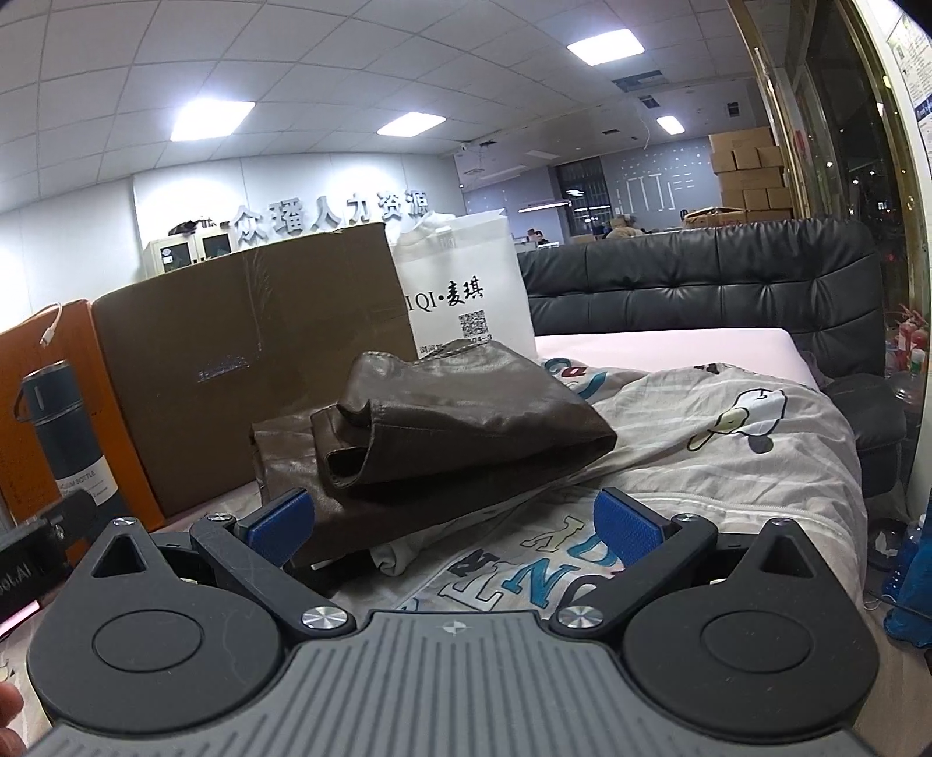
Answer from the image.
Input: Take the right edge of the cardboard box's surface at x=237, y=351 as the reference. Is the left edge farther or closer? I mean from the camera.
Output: closer
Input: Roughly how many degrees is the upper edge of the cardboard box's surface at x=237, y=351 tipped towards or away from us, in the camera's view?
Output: 0 degrees
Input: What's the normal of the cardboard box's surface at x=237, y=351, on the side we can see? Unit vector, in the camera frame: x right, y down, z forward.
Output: (0.62, 0.05, -0.78)
